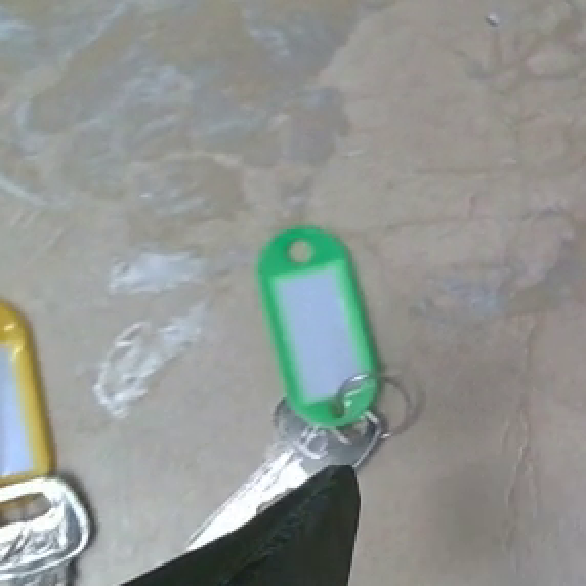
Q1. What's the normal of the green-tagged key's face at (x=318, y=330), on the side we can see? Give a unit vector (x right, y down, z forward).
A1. x=-0.16, y=-0.13, z=-0.98

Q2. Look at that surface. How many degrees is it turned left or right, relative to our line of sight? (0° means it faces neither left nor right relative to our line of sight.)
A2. 8 degrees left.

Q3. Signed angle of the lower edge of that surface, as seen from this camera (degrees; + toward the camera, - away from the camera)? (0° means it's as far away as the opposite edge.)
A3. 5

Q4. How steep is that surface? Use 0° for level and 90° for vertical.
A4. 2 degrees.

